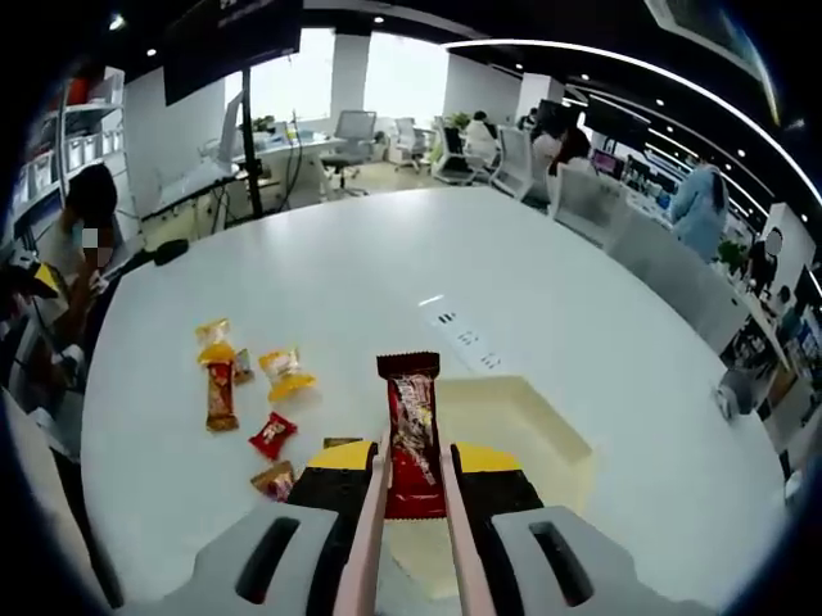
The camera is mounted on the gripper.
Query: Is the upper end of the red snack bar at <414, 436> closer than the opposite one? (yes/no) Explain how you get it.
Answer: Ends: upper <410, 352>; lower <418, 519>
Axis, lower to upper (right, down, forward): (-0.03, -0.67, 0.75)
Result: no
